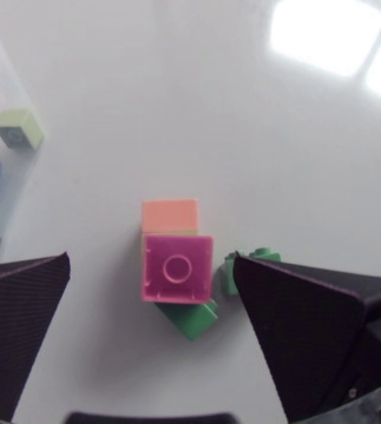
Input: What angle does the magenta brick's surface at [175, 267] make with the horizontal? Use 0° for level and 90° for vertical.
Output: 14°.
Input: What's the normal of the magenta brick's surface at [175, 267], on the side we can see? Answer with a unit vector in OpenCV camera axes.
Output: (0.04, -0.04, -1.00)
